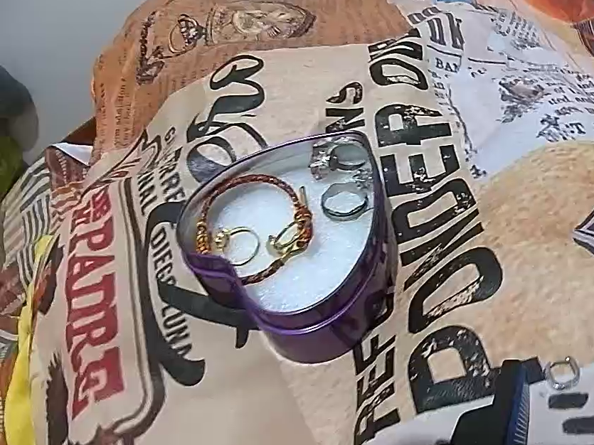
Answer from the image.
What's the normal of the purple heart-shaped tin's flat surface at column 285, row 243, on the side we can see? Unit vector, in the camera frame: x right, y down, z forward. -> x=-0.30, y=-0.67, z=-0.68
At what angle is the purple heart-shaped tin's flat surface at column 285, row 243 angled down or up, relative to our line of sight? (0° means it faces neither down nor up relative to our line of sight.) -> up by 42°
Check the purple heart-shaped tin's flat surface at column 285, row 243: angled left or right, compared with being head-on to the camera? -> left
